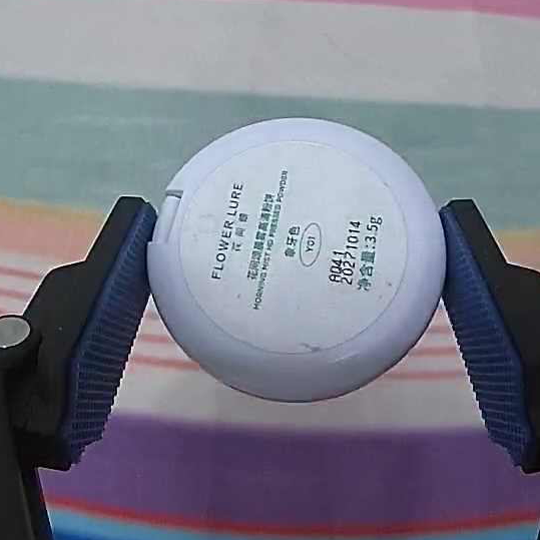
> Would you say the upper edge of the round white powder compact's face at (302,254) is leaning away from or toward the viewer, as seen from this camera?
away
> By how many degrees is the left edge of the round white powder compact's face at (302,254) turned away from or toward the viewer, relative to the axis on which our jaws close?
away by 1°
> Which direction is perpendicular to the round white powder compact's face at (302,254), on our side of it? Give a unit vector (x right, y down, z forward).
(-0.03, -0.26, -0.96)
